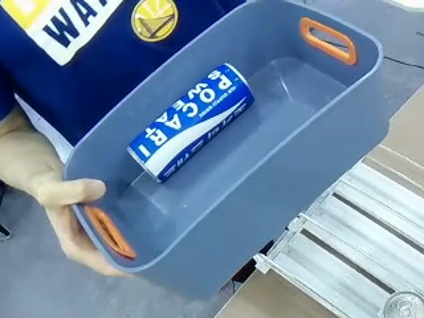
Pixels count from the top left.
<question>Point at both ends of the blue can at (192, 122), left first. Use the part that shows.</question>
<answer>(142, 167) and (243, 79)</answer>
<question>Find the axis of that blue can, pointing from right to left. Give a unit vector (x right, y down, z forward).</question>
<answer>[-0.74, 0.67, -0.09]</answer>
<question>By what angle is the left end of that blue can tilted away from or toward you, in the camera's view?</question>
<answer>6° toward</answer>
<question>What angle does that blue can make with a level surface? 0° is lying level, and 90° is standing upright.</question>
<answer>1°</answer>
